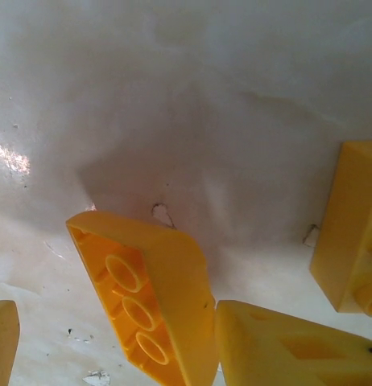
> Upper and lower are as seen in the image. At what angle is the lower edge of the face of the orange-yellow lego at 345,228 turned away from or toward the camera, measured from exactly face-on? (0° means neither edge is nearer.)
5° away
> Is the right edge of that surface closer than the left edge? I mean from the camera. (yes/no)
yes
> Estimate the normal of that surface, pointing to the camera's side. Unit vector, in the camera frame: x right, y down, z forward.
(-0.99, 0.02, -0.14)
